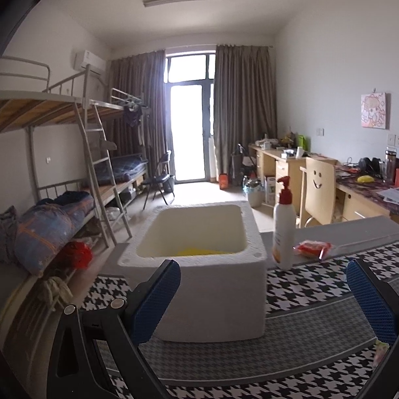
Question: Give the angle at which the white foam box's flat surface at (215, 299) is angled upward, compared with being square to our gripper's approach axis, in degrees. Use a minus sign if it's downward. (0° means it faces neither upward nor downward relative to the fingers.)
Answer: -6

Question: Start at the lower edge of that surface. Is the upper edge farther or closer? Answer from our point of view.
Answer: closer

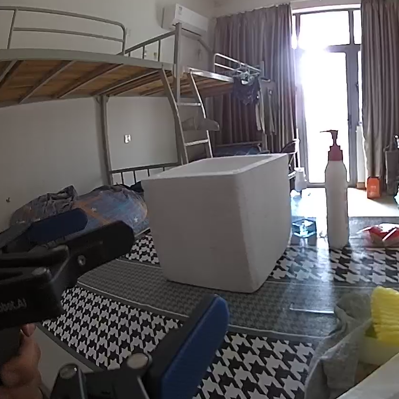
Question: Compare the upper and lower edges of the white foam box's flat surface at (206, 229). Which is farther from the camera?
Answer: lower

